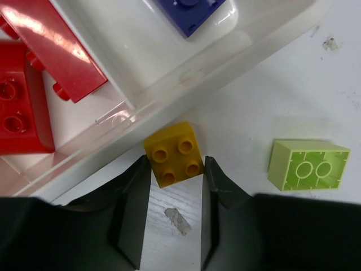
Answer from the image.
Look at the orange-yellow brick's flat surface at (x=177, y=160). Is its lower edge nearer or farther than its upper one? Farther
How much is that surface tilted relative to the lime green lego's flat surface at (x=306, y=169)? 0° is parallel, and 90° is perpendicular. 5°
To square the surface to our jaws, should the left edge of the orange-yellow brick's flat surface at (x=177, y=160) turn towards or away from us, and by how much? Turn it away from us by 5°
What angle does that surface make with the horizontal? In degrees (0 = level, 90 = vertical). 7°
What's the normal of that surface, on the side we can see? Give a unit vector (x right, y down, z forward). x=0.08, y=0.28, z=-0.96
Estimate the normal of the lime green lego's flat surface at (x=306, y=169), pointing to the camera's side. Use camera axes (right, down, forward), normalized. x=0.16, y=0.26, z=-0.95
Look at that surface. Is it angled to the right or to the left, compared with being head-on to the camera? Right
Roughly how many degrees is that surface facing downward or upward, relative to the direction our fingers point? Up by 35°
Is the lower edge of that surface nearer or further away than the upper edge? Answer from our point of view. Further away
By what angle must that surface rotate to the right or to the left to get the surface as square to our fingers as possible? Turn it left by 12°
